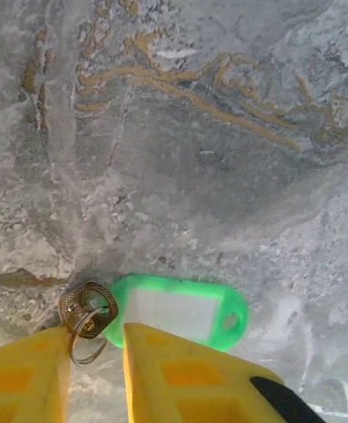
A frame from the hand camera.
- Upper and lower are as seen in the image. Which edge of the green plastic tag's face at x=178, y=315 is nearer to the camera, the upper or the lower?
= upper
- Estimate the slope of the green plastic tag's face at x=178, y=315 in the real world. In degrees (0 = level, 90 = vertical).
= 4 degrees
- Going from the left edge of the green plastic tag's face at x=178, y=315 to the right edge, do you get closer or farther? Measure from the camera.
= farther
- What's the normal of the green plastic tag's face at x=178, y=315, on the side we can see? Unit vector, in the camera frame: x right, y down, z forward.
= [0.42, 0.21, -0.89]
